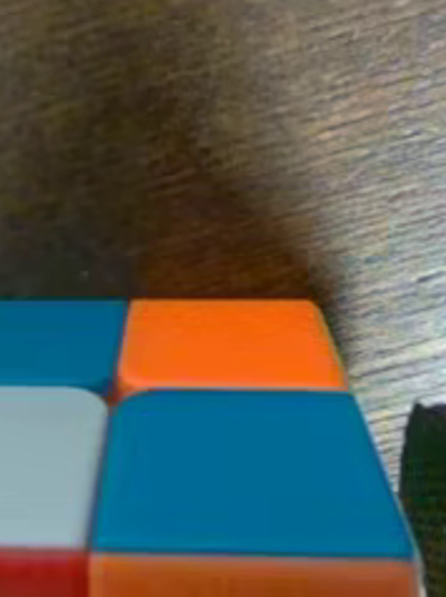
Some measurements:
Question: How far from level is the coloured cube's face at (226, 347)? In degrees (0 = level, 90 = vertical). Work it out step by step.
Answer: Normal (right, down, forward): [0.03, -0.94, -0.35]
Up: [0.04, 0.37, -0.93]
Result: 89 degrees

